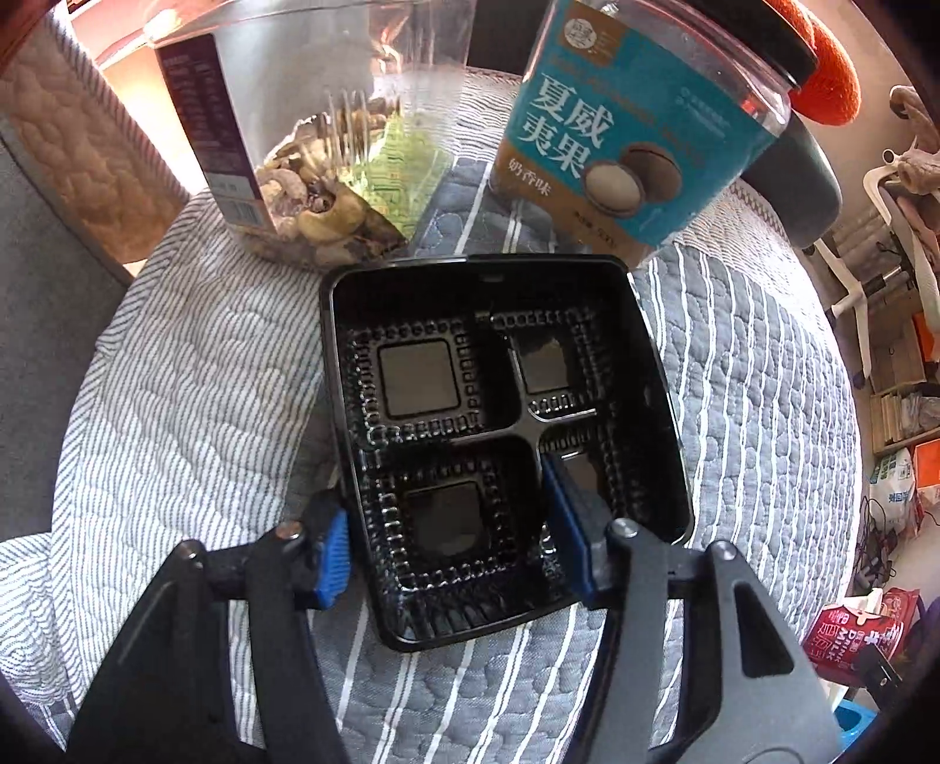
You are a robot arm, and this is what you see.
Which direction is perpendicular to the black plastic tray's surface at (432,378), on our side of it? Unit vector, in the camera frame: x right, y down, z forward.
x=0.21, y=-0.18, z=-0.96
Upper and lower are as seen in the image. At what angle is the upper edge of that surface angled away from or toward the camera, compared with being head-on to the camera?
11 degrees away
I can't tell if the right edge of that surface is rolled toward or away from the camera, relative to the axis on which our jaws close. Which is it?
away
